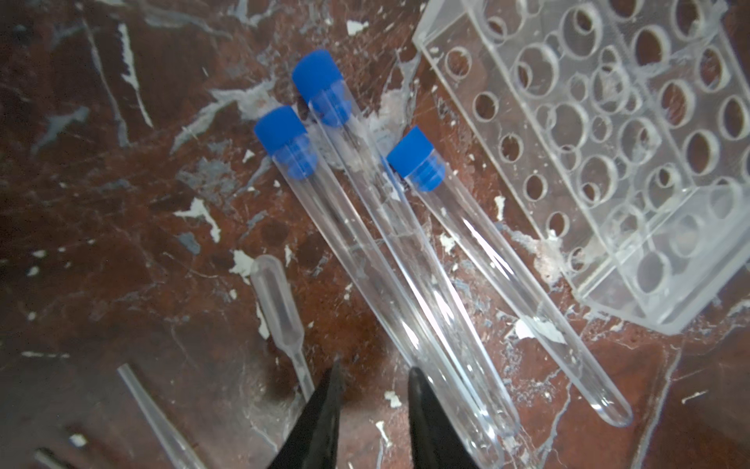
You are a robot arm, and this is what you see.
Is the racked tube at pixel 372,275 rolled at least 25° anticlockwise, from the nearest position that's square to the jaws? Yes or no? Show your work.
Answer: Ends: upper 266,115; lower 500,467
Axis, lower to upper (right, down, forward): [-0.56, -0.81, -0.18]
Fingers: [-0.02, -0.45, 0.89]
Result: Yes.
